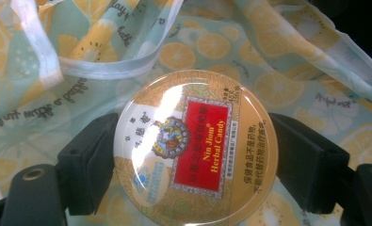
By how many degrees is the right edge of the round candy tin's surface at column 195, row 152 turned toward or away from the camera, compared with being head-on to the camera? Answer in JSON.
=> {"direction": "away", "degrees": 6}
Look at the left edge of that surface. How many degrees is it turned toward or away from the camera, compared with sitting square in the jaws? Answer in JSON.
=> {"direction": "none", "degrees": 0}
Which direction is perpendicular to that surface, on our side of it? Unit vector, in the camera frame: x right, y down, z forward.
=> (0.06, -0.31, -0.95)
